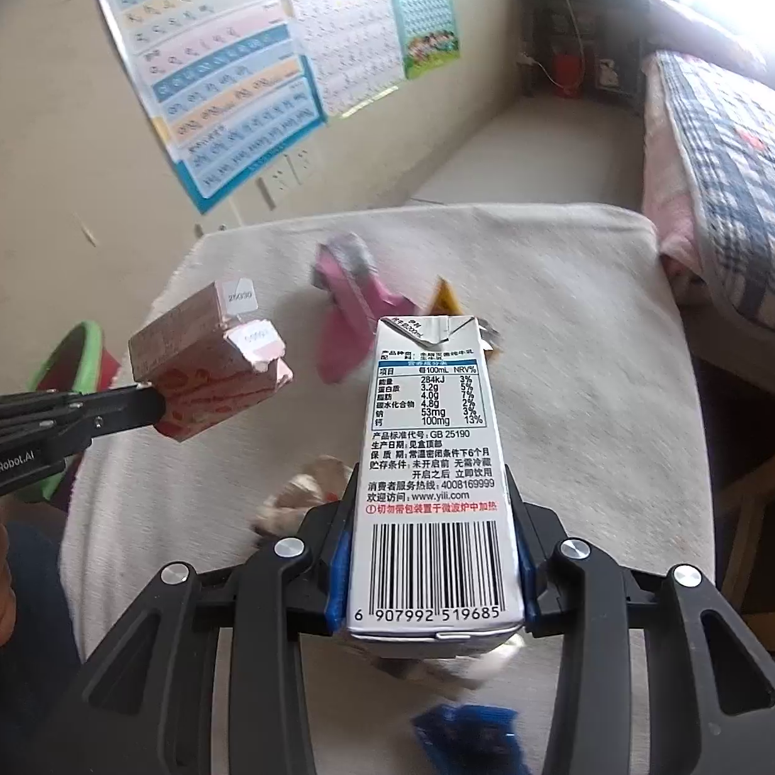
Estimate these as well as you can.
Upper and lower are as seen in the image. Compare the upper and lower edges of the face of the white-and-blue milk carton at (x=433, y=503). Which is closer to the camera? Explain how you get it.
Normal (right, down, forward): (-0.11, -0.71, -0.70)
Result: The lower edge
